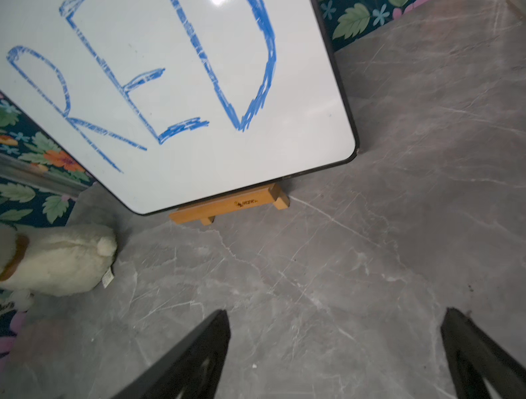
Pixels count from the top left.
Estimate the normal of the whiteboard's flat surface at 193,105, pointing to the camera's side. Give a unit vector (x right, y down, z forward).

x=-0.31, y=0.69, z=-0.66

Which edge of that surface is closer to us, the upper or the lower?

Upper.

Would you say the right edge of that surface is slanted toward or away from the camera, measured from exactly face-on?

Toward.

